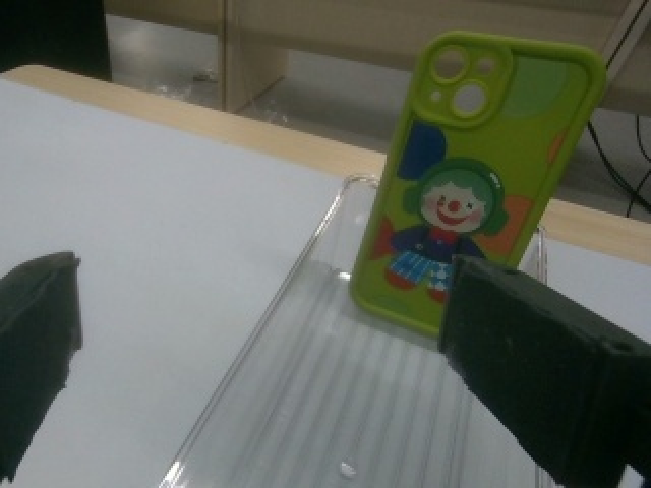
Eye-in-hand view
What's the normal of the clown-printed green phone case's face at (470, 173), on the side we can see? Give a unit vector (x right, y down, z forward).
[-0.23, 0.31, -0.92]
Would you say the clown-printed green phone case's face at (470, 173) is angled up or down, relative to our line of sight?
down
